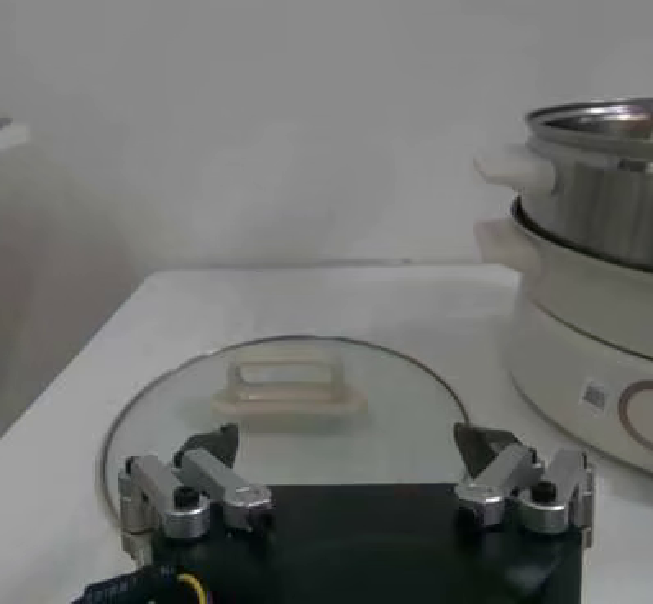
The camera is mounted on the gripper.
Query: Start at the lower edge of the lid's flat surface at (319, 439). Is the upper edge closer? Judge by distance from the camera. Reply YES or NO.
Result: NO
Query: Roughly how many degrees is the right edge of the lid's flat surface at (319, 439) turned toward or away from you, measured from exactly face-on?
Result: toward me by 4 deg
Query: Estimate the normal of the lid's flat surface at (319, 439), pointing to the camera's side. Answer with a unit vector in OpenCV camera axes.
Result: (-0.04, -0.90, -0.44)
